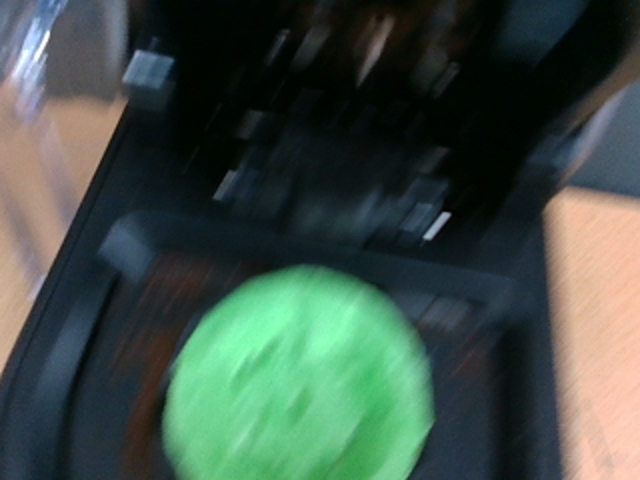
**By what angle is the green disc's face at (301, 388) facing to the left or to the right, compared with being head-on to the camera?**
7 degrees to the right

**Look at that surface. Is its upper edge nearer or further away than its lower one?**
further away

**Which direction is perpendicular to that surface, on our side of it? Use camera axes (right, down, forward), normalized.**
[0.15, -0.52, -0.84]

